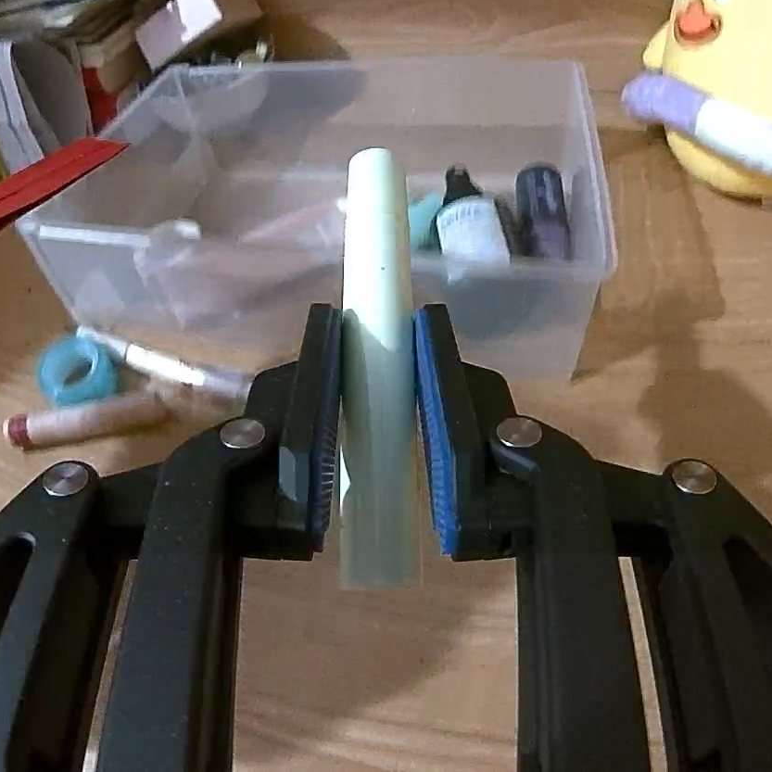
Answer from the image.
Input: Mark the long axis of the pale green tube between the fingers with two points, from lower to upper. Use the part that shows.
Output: (383, 588) and (374, 147)
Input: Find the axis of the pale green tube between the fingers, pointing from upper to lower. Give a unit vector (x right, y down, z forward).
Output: [0.03, 0.95, -0.32]
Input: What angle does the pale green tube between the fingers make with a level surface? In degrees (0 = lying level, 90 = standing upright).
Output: 15 degrees
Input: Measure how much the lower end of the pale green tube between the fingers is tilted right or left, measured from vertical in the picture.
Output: 1 degree right
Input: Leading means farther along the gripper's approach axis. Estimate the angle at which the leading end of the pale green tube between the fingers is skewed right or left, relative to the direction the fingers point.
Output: 1 degree left
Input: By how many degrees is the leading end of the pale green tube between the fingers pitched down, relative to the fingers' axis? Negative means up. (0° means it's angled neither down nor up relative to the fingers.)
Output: -36
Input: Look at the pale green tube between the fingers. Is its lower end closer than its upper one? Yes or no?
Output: yes
